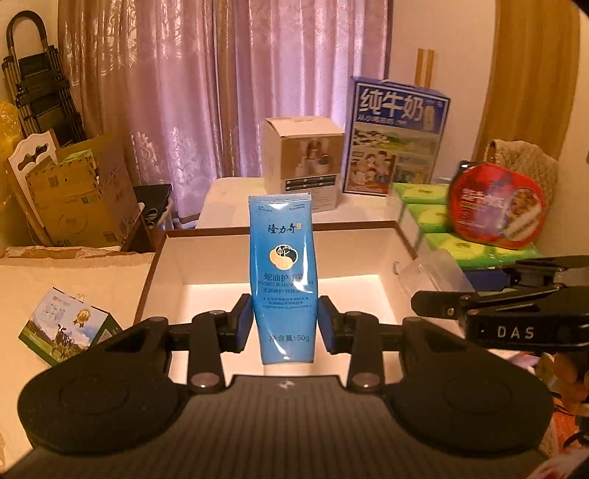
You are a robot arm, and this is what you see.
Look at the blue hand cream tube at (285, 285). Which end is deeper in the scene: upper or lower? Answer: upper
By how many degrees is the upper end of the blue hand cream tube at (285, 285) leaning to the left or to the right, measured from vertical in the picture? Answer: 2 degrees left
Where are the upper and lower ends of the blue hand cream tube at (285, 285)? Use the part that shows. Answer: (282, 194) and (288, 376)
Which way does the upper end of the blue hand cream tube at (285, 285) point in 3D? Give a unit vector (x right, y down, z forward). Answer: [-0.04, -0.91, 0.41]
